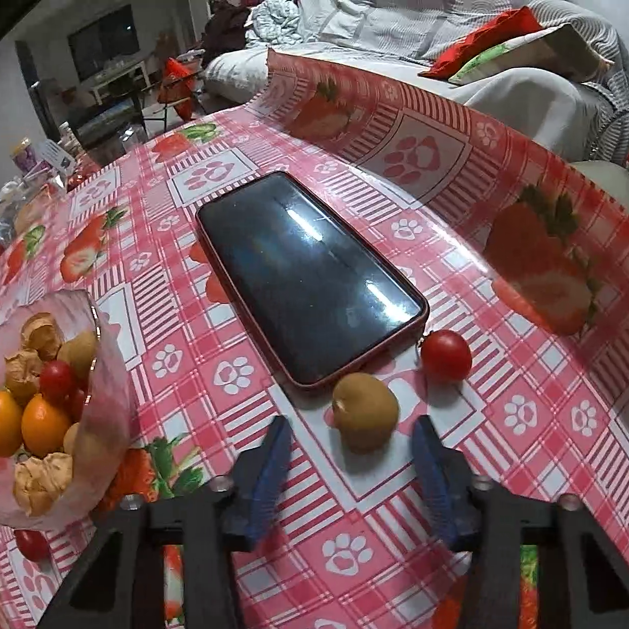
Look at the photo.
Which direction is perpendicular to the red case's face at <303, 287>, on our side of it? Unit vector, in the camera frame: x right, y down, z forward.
x=-0.11, y=-0.54, z=-0.83
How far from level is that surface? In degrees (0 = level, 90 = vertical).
1 degree
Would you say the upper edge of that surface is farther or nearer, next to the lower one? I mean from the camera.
Farther
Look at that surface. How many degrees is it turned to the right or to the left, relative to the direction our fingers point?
2 degrees to the left
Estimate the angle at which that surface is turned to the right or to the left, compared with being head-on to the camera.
10 degrees to the left
